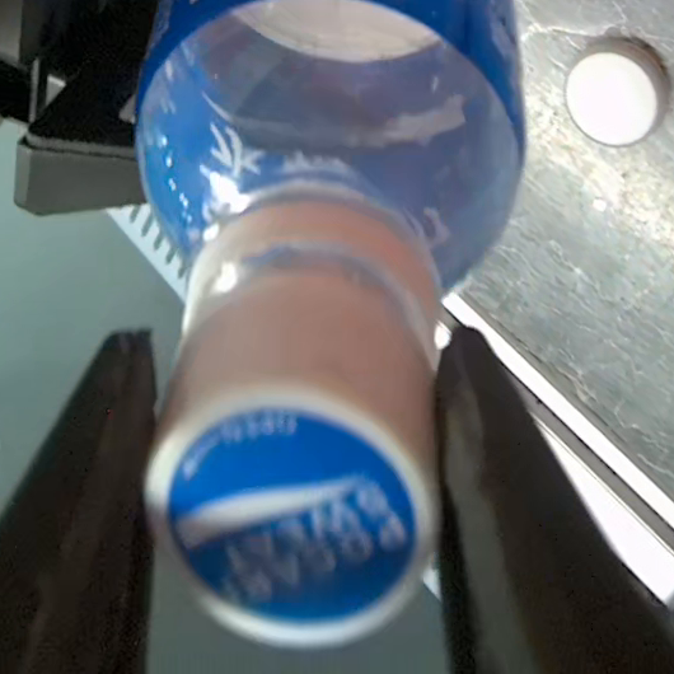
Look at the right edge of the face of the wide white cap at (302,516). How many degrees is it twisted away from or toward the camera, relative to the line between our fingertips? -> 5 degrees toward
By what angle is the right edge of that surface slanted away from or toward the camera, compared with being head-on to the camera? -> 6 degrees toward
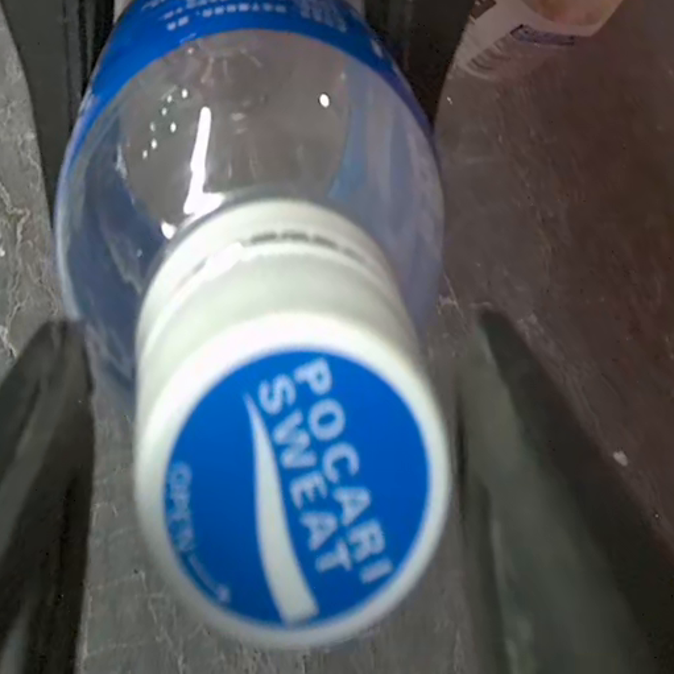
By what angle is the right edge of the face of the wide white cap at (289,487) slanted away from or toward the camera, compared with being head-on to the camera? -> 5 degrees away
